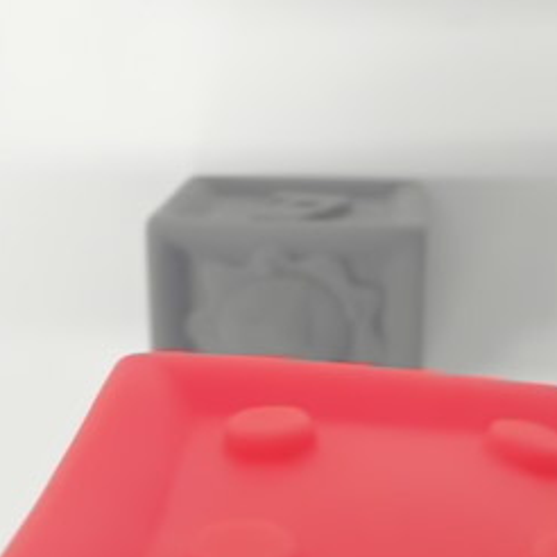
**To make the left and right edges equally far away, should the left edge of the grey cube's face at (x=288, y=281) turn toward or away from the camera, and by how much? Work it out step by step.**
Normal (right, down, forward): x=-0.09, y=0.16, z=-0.98
Result: Turn it toward the camera by 5 degrees.

